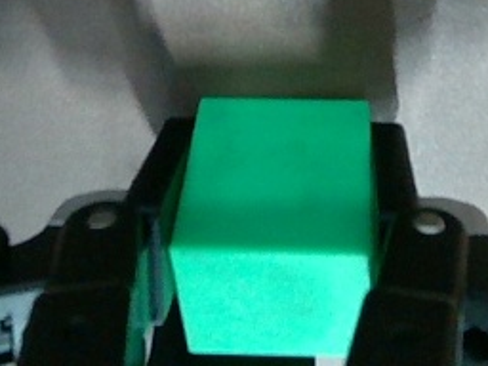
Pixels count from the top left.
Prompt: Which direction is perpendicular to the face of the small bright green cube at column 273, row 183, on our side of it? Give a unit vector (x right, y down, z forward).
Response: x=-0.05, y=-0.61, z=-0.79

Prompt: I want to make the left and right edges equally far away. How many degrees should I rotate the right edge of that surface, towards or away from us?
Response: Turn it 2° away from us

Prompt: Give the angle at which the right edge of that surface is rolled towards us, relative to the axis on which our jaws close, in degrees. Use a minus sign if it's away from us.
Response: -3

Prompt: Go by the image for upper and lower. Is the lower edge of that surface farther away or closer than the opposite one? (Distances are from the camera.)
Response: Closer

